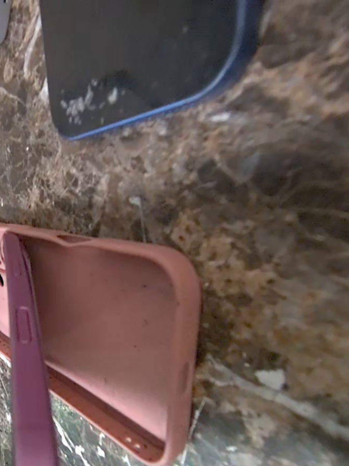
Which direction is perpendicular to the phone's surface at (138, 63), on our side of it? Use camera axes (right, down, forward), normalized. x=-0.59, y=0.13, z=-0.79
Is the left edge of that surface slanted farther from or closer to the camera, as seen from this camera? Farther from the camera.
